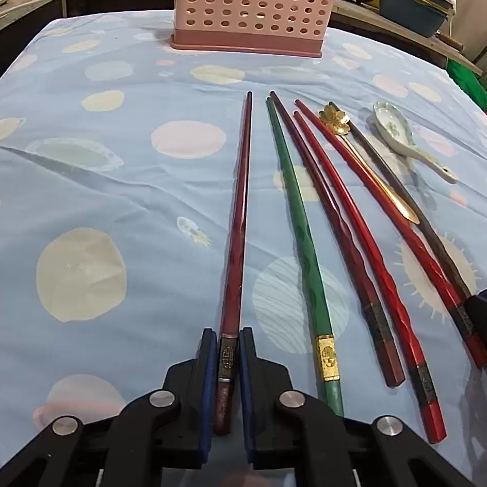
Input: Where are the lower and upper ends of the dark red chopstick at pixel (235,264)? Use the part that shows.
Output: (220,435) and (248,92)
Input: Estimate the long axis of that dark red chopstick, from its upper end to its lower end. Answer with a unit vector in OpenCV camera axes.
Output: [-0.05, 0.79, -0.61]
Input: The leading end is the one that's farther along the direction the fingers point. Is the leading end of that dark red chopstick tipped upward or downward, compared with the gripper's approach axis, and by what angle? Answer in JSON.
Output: {"direction": "up", "degrees": 39}
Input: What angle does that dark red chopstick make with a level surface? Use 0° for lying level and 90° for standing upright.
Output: 1 degree
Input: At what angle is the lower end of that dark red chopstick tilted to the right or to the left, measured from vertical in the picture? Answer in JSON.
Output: {"direction": "left", "degrees": 5}
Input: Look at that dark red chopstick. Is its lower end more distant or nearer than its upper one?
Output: nearer
